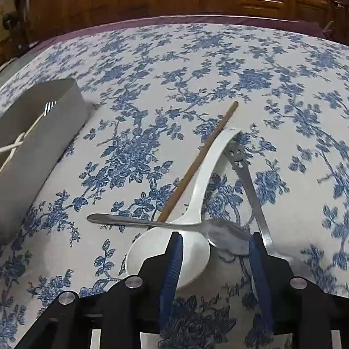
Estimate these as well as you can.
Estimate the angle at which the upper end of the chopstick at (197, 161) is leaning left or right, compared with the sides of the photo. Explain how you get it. Ends: upper (237, 101); lower (159, 222)
Result: Right by 33 degrees
